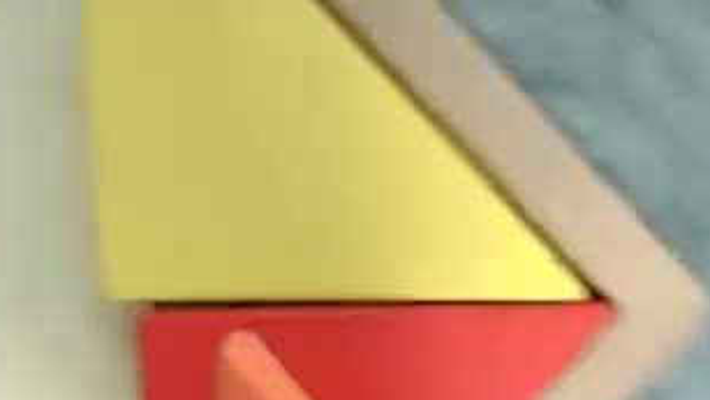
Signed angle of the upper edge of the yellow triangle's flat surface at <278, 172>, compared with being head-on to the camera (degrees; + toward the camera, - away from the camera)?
-9
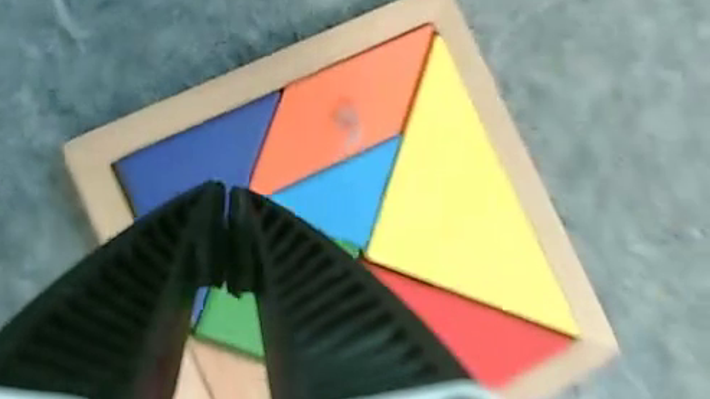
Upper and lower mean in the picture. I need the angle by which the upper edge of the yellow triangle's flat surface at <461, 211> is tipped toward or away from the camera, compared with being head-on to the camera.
3 degrees toward
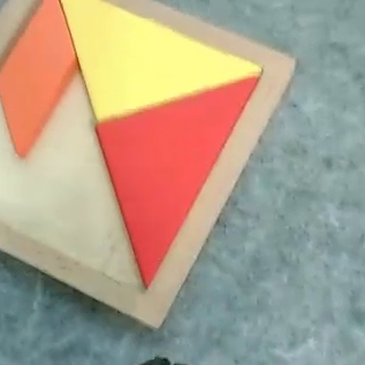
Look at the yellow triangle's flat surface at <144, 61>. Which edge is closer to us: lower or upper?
lower
